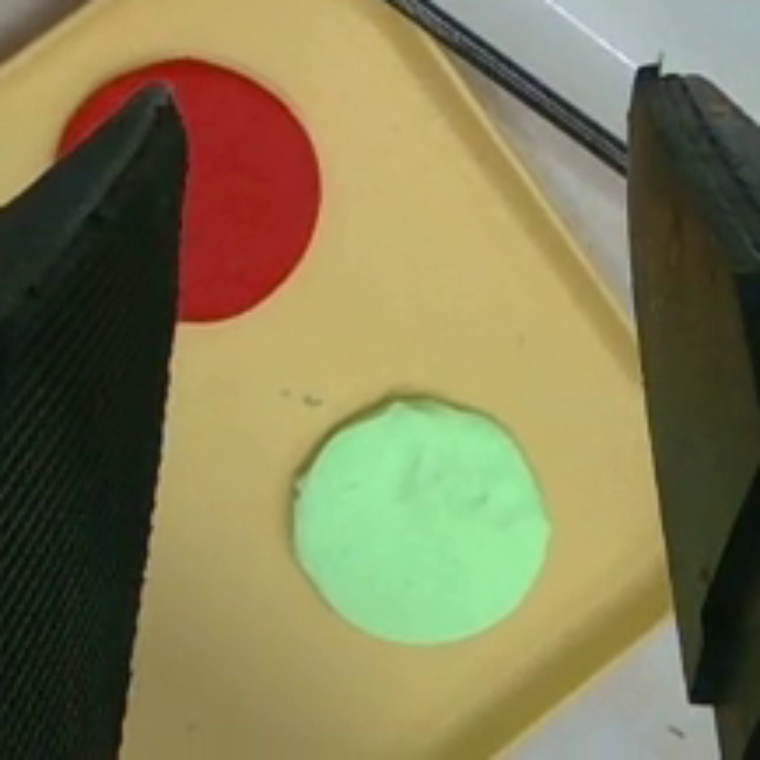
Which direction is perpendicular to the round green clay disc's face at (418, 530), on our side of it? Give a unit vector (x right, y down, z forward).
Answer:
(0.19, 0.39, -0.90)
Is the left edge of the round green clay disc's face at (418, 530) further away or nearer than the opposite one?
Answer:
Nearer
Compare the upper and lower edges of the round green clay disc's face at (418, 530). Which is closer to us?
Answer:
The upper edge
